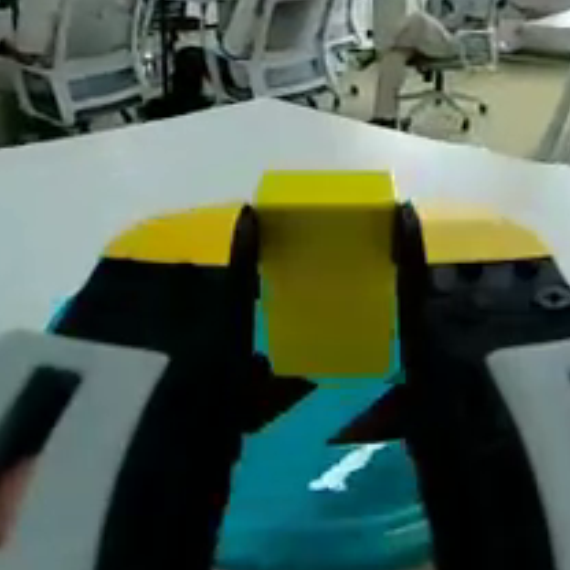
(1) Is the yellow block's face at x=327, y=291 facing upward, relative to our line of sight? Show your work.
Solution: Normal (right, down, forward): (-0.06, 0.69, -0.72)
Result: No.
